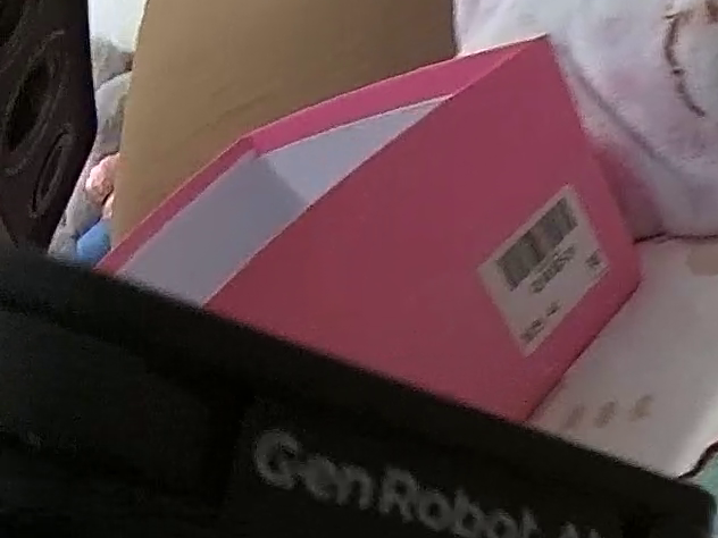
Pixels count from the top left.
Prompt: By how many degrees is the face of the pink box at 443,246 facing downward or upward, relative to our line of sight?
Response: 1 degree up

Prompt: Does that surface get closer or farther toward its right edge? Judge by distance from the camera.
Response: farther

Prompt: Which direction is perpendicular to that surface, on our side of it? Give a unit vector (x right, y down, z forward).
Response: x=0.48, y=-0.01, z=-0.87

